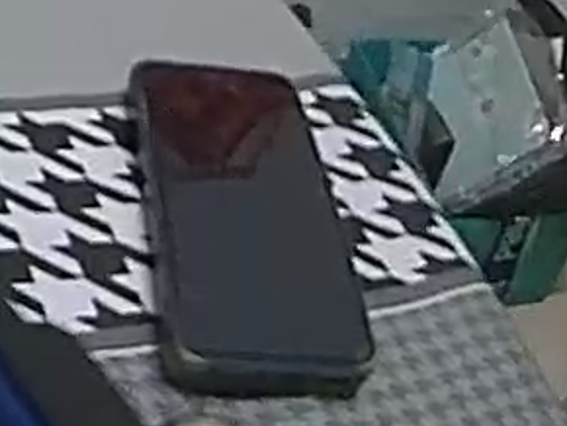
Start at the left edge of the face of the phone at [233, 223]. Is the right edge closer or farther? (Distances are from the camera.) farther
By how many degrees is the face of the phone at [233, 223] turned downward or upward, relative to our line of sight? 51 deg upward
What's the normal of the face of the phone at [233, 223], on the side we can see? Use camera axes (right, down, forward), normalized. x=0.32, y=-0.74, z=-0.58
